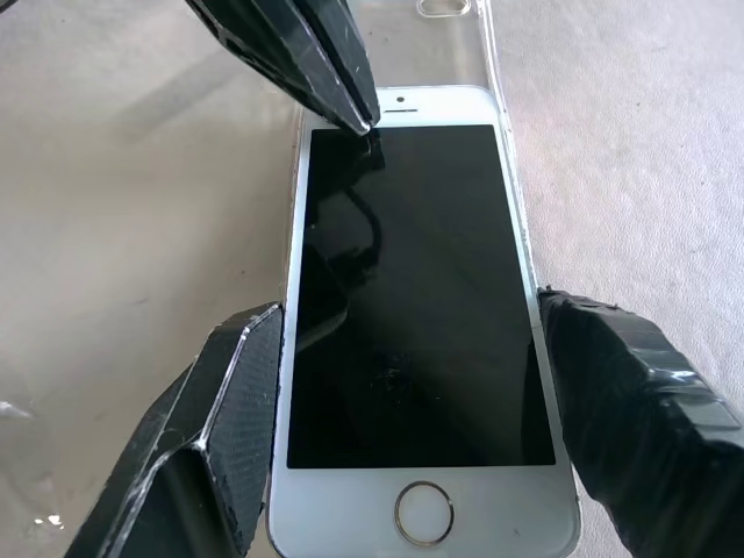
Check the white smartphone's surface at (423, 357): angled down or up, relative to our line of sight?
up

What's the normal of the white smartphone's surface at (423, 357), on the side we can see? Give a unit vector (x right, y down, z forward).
x=-0.04, y=-0.48, z=-0.88

